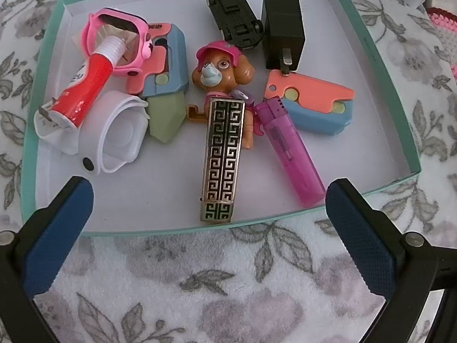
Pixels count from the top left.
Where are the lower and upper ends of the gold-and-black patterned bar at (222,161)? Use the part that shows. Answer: (213,223) and (229,98)
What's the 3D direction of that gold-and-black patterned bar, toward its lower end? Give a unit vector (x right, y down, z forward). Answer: [-0.12, 0.97, 0.21]
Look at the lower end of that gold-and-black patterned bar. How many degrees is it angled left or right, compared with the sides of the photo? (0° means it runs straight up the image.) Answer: Left by 7°
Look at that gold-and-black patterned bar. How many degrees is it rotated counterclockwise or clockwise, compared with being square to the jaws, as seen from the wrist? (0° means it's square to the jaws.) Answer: Clockwise by 7°
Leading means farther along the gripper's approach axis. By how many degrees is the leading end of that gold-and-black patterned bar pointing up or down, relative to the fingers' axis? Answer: Up by 73°
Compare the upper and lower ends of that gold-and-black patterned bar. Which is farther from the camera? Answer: The lower end
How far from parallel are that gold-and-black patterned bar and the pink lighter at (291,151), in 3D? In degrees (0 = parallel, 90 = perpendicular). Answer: 34°
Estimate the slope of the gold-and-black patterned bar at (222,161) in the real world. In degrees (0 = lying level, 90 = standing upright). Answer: 24°
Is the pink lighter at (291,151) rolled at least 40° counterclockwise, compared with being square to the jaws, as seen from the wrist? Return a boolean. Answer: False
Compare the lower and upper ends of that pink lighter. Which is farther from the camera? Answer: The lower end
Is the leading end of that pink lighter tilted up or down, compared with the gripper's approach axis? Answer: Up
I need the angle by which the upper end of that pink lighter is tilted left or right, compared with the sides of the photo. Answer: Left by 26°
